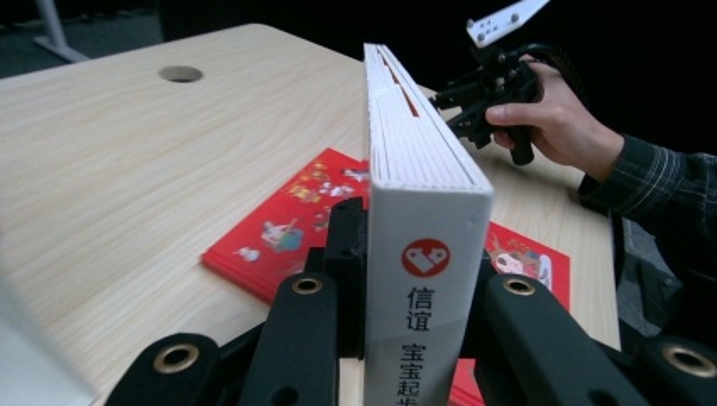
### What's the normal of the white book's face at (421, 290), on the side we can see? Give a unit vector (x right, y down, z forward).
x=-0.04, y=0.44, z=-0.90

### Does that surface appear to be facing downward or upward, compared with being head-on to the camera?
Downward.

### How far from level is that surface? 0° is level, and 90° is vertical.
76°.

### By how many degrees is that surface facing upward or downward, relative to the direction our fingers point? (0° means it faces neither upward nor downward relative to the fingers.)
9° downward.

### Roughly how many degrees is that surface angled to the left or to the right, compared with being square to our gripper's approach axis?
2° to the left.

